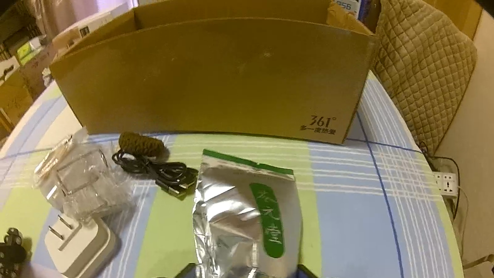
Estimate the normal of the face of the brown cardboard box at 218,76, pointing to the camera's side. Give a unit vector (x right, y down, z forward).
[-0.13, 0.70, -0.70]

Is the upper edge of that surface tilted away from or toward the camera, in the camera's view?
Toward

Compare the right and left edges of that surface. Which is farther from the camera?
Left

